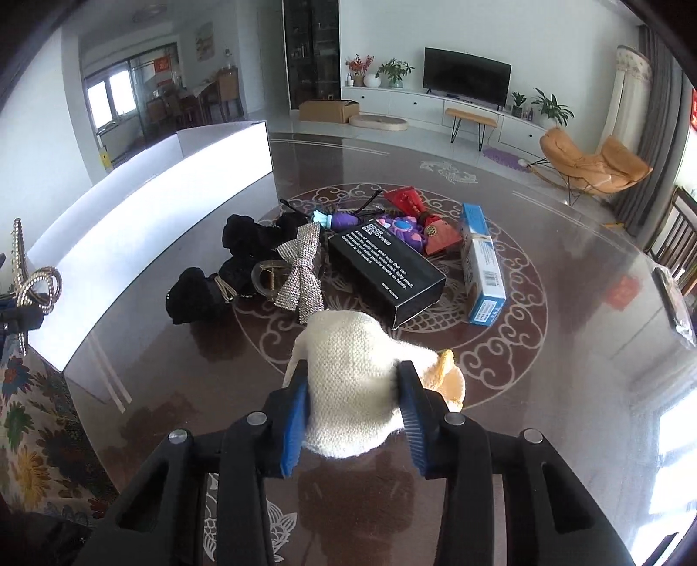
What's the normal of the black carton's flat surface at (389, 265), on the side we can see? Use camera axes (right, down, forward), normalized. (-0.06, -0.65, -0.75)
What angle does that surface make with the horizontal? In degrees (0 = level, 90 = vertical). 3°.
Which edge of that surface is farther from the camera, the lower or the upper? The upper edge.
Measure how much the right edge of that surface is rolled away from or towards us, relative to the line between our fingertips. Towards us by 3°.
